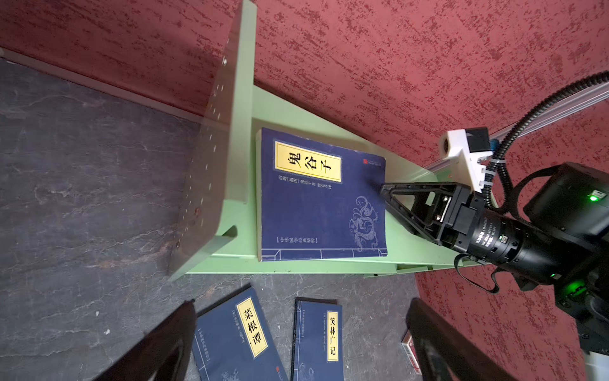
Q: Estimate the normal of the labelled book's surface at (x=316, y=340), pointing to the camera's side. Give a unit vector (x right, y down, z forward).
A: (0.55, -0.37, -0.75)
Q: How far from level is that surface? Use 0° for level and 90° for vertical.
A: 2°
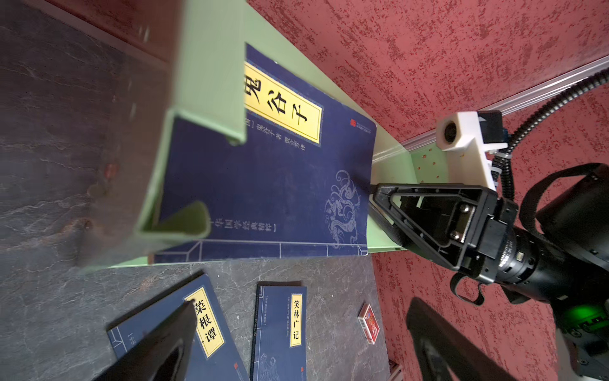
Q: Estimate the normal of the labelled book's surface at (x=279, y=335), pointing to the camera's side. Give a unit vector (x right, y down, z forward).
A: (0.72, -0.26, -0.65)
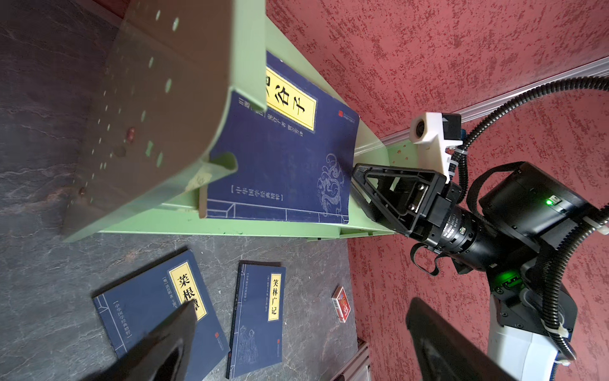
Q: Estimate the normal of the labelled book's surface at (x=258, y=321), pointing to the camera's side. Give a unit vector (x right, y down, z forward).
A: (0.78, -0.20, -0.59)
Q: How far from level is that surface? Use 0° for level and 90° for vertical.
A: 2°
